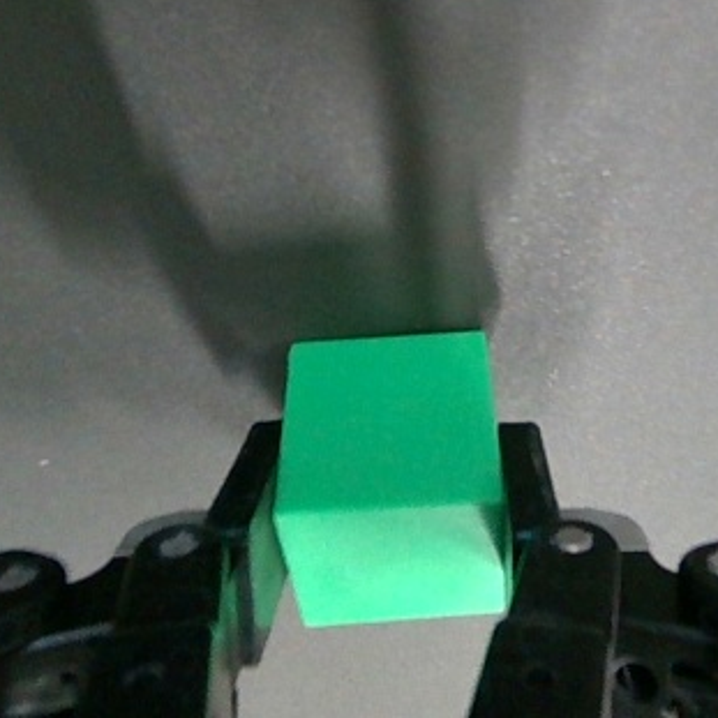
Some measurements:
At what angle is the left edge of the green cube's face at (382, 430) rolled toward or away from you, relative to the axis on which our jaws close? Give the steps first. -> Normal (right, down, forward): x=-0.09, y=-0.63, z=-0.77
Line between the fingertips: x=0.99, y=-0.01, z=-0.11
Result: 0 deg.
